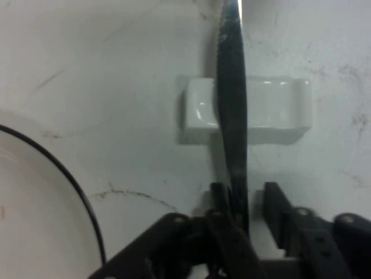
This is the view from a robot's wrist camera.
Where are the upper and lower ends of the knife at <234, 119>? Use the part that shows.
<227, 0> and <241, 235>
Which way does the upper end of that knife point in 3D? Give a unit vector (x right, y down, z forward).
x=-0.05, y=-0.99, z=0.10
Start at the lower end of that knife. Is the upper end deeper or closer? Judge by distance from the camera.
Deeper.
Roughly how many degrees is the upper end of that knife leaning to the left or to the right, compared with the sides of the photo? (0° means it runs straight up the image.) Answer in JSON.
{"direction": "left", "degrees": 3}
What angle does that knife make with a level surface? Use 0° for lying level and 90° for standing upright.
7 degrees.
